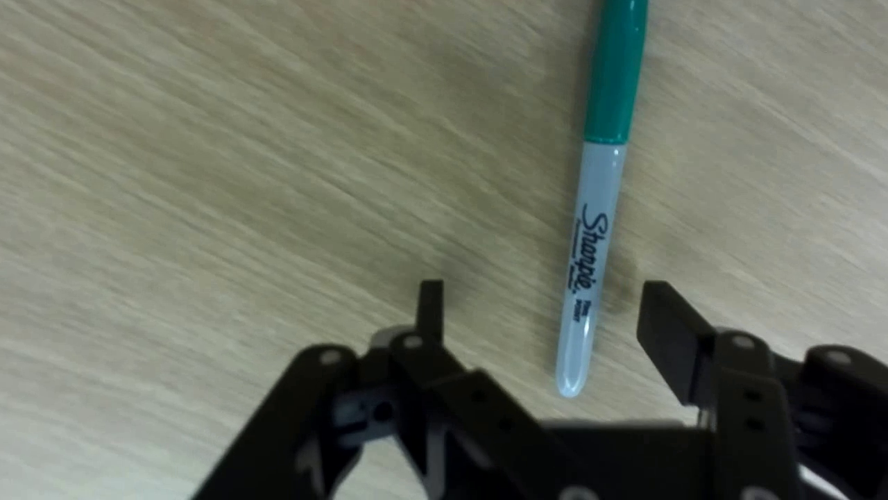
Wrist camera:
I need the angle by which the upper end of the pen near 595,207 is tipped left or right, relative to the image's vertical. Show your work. Ends: upper 625,0; lower 568,397
Result: 8° right
